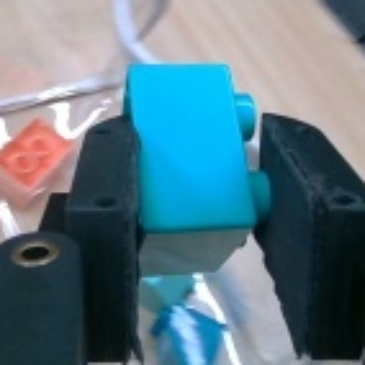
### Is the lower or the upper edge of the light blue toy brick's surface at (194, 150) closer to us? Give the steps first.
Normal (right, down, forward): [0.11, -0.42, -0.90]
Result: lower

